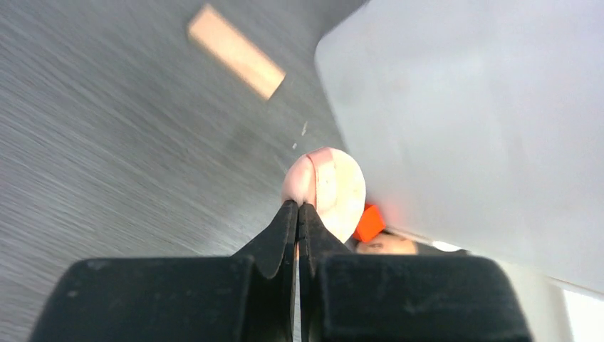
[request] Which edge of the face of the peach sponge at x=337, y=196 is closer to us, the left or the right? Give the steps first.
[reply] Normal (right, down, forward): x=0.50, y=0.06, z=-0.86
Result: left
